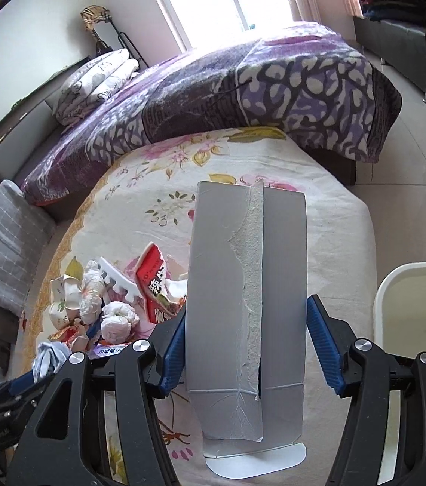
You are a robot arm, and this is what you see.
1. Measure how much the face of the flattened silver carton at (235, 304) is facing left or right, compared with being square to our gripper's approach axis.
Right by 10°.
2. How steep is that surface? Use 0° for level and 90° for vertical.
30°.
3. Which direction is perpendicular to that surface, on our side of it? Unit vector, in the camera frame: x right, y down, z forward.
x=-0.02, y=-0.27, z=-0.96
